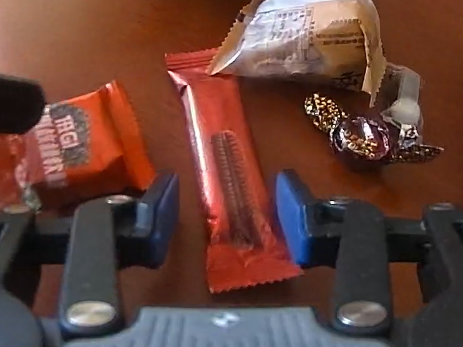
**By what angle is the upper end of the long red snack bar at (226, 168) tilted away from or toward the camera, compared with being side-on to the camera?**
35 degrees away

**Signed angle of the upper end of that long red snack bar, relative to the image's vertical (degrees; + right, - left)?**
-14

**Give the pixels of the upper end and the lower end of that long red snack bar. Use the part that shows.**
(197, 48) and (256, 286)

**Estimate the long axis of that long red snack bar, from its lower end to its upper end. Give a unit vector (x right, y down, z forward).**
x=-0.21, y=-0.82, z=0.53

